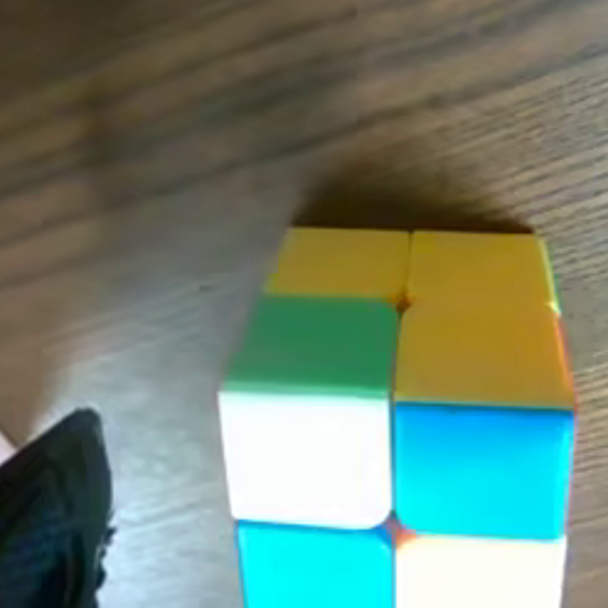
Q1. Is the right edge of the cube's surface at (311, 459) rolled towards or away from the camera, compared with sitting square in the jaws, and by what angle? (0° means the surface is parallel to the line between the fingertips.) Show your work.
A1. Normal (right, down, forward): [-0.17, 0.47, -0.86]
Line between the fingertips: [1.00, 0.01, -0.06]
Result: towards the camera by 7°

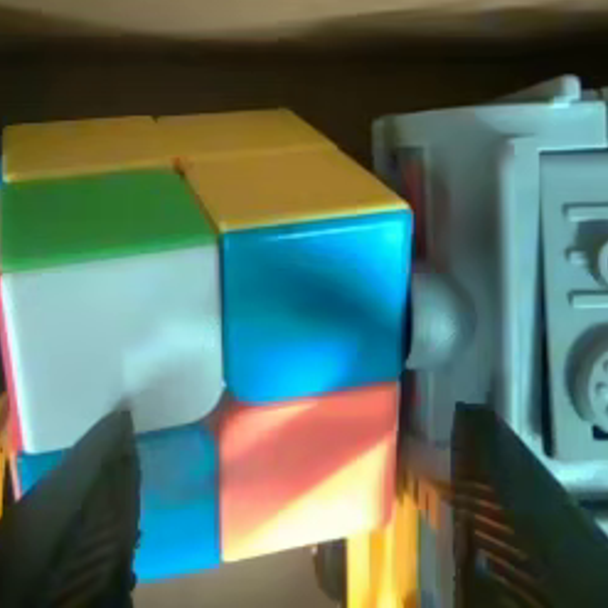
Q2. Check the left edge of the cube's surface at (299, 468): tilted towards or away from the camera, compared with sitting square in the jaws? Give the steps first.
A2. Normal (right, down, forward): [0.32, 0.30, -0.90]
Line between the fingertips: [1.00, 0.00, 0.04]
Result: towards the camera

